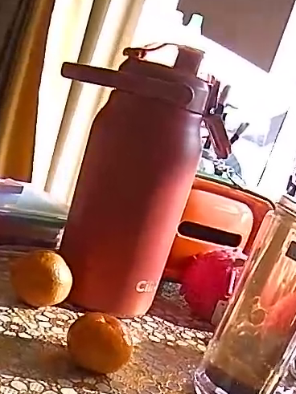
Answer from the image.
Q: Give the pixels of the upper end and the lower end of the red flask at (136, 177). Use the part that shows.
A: (170, 42) and (100, 315)
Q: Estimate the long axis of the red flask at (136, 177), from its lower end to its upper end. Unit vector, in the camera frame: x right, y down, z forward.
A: x=0.26, y=-0.96, z=-0.14
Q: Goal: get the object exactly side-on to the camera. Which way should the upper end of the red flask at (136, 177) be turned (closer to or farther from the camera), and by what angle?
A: turn it 7° farther from the camera
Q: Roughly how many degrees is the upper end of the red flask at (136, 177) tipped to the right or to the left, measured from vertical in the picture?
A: 14° to the right
